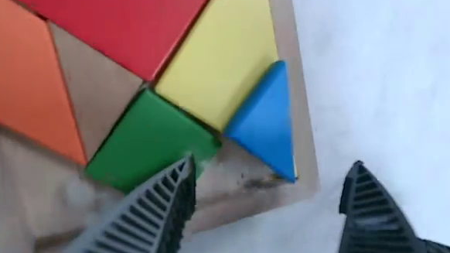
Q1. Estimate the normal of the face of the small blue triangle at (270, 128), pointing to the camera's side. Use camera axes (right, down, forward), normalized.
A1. (0.35, 0.21, -0.91)

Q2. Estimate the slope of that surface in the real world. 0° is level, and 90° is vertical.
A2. 1 degree.

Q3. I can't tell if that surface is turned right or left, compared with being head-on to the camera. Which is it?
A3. Right.

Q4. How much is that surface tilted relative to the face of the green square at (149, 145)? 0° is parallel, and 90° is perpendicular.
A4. 5 degrees.

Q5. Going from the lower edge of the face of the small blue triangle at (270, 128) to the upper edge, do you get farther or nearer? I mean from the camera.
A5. Nearer.

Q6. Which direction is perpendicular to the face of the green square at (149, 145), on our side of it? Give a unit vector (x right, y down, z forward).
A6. (0.28, 0.20, -0.94)

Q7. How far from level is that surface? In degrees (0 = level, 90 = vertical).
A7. 3 degrees.

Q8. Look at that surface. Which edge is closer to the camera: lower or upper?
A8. Upper.

